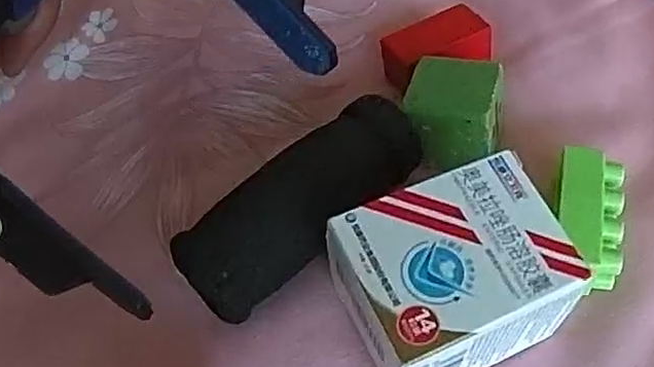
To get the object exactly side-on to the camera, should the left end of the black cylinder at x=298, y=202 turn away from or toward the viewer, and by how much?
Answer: Turn it away from the viewer by 17 degrees.
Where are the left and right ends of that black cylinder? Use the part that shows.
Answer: x=197, y=293 and x=403, y=114
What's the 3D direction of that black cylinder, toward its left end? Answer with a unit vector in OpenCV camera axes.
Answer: x=-0.72, y=0.61, z=-0.33
